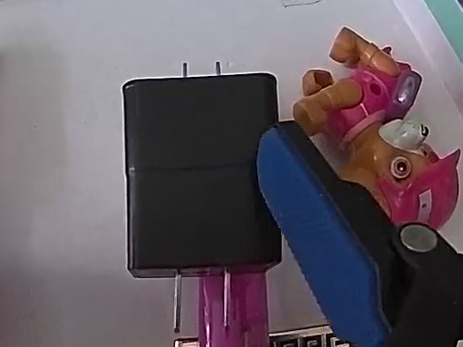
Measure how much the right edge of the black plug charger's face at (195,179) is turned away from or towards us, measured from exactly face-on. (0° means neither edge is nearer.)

5 degrees away from us

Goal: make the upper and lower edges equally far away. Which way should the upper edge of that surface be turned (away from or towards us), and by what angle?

turn it 8 degrees towards us

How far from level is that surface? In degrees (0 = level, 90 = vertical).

11 degrees

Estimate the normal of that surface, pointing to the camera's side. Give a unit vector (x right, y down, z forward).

x=0.15, y=-0.15, z=-0.98

